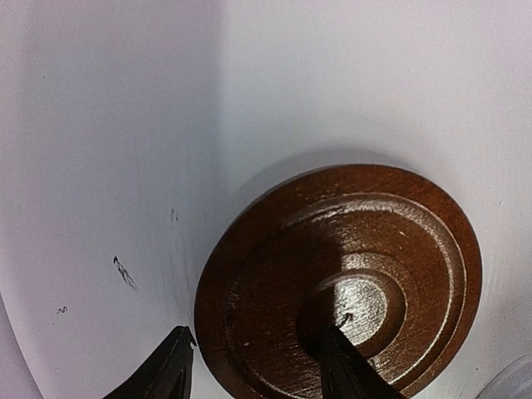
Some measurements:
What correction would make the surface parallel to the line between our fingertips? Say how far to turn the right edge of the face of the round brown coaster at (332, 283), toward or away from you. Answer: turn it 1° away from me
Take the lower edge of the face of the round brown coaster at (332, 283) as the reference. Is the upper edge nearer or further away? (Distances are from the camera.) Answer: nearer
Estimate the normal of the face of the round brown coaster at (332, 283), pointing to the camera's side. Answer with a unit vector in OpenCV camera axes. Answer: [0.01, 0.14, -0.99]
